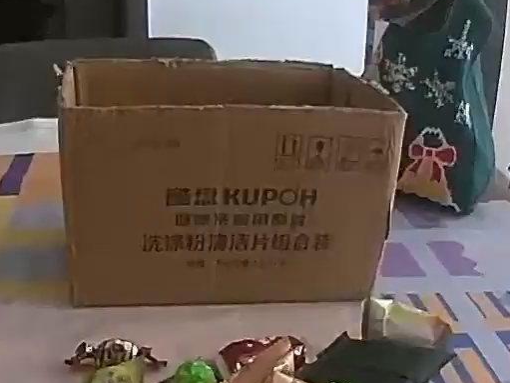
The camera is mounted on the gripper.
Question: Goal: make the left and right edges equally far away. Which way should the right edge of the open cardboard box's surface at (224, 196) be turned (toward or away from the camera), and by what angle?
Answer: turn it toward the camera by 10 degrees

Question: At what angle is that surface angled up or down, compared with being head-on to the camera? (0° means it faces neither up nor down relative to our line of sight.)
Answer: down by 26 degrees

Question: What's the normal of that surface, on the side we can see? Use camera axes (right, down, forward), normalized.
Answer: x=0.19, y=0.42, z=-0.89

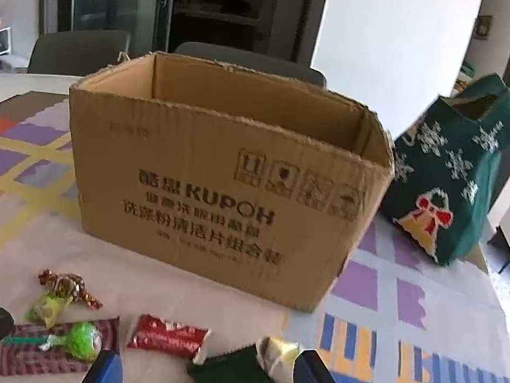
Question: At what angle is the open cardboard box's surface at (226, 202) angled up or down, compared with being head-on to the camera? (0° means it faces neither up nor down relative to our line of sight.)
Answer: down by 35 degrees

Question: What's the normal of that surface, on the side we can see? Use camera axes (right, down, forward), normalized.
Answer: x=-0.25, y=0.51, z=-0.82

